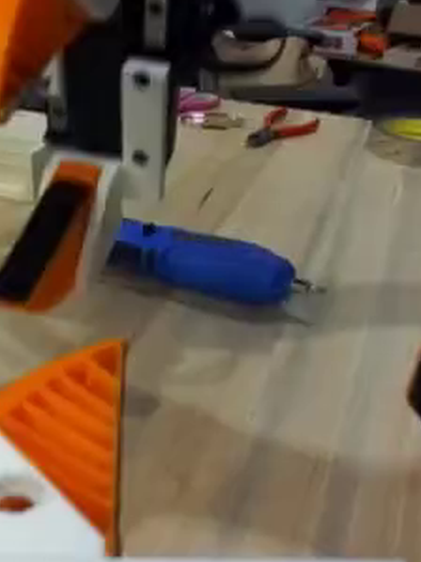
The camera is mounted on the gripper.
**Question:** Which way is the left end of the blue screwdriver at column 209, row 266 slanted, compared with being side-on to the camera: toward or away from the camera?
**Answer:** Away.

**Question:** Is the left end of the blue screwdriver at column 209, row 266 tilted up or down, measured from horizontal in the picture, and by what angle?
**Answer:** Up by 14 degrees.

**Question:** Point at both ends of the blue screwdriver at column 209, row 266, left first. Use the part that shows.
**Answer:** column 113, row 241 and column 309, row 291

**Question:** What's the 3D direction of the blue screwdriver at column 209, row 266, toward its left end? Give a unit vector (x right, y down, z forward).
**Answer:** (-0.93, -0.25, 0.26)

